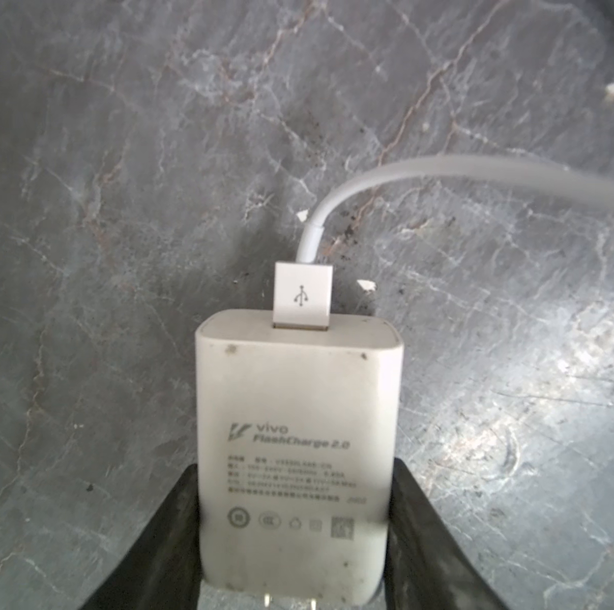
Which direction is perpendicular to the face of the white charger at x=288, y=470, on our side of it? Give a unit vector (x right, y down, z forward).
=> [-0.03, 0.18, -0.98]
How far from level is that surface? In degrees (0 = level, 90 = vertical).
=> 2 degrees
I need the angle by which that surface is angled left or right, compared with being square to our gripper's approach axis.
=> left by 4 degrees
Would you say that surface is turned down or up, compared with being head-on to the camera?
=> down
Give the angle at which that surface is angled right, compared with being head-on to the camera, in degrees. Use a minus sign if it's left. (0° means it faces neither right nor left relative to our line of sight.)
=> -5
